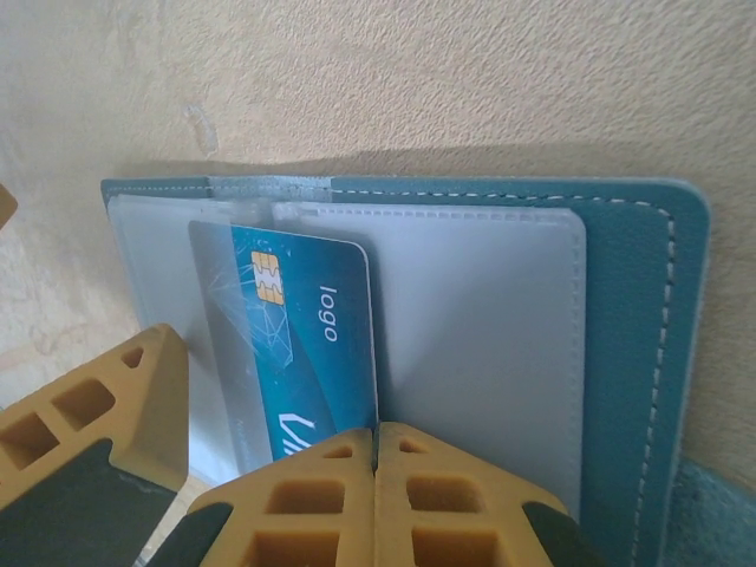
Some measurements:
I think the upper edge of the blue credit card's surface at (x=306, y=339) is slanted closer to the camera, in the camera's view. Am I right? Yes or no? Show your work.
Normal (right, down, forward): x=-0.58, y=0.30, z=-0.75
Result: Yes
